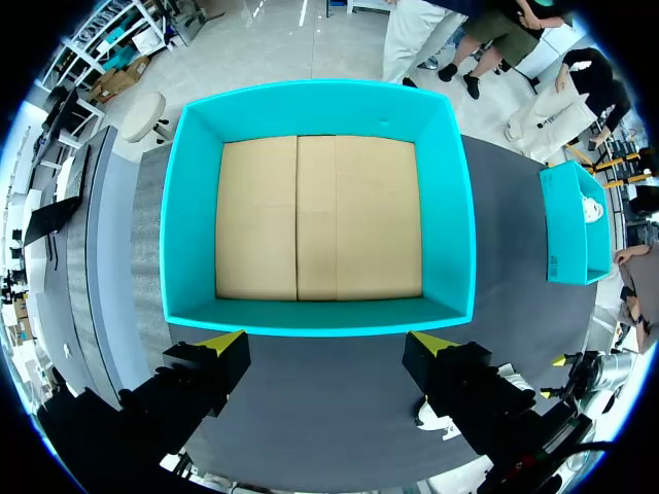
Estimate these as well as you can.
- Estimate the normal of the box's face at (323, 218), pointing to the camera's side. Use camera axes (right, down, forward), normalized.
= x=0.03, y=-0.03, z=-1.00
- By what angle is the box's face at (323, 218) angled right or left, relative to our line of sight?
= 0°.
